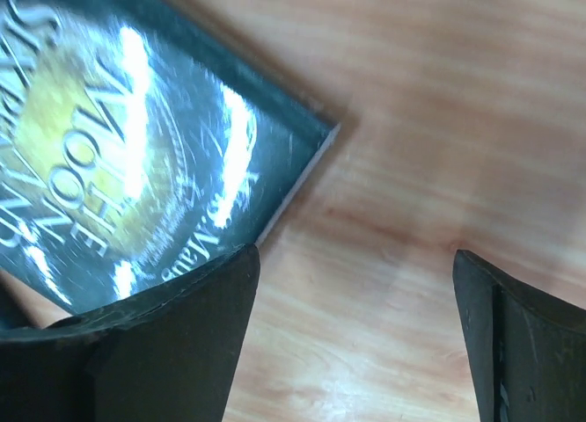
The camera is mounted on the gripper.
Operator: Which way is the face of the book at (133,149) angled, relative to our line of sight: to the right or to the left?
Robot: To the left.
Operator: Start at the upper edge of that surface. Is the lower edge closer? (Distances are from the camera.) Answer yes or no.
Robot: No.
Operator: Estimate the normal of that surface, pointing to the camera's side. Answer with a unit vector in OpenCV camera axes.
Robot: [-0.31, 0.31, -0.90]
